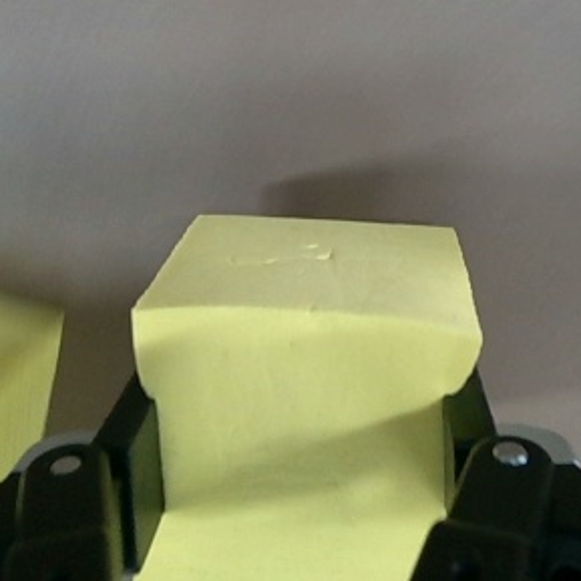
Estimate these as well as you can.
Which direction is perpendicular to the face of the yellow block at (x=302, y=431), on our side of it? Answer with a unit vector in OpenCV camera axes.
(-0.08, 0.38, -0.92)

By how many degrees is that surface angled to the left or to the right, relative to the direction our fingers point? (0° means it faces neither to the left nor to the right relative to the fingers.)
To the left by 1 degree

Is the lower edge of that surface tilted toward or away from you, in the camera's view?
Away from me

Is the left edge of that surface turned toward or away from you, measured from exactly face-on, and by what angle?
Away from me by 4 degrees

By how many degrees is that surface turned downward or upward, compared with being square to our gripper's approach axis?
Downward by 2 degrees

